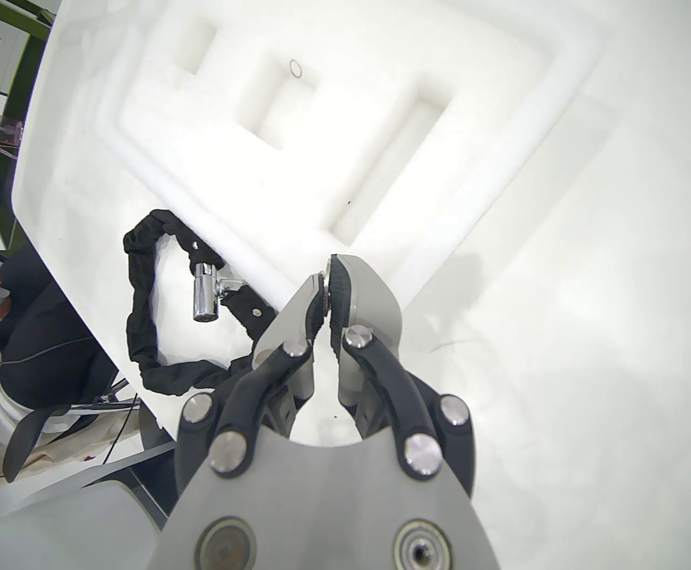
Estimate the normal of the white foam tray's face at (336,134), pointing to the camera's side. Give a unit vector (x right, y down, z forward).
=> x=-0.30, y=0.15, z=-0.94
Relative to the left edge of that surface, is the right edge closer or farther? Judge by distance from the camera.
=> Closer.
